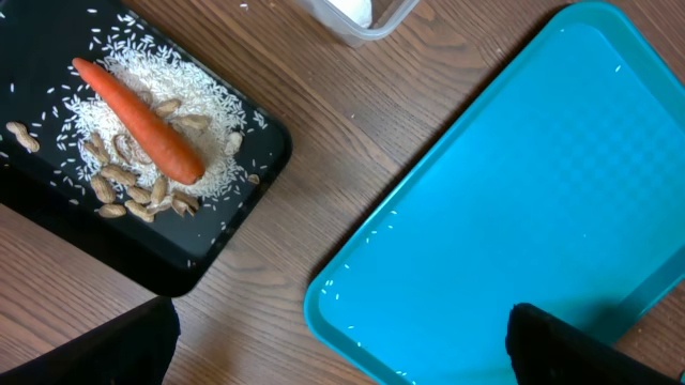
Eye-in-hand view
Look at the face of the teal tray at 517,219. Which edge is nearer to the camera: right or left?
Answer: Left.
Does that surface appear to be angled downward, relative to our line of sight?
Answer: Yes.
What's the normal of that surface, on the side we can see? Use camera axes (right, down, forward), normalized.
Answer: (0.08, 0.21, -0.98)
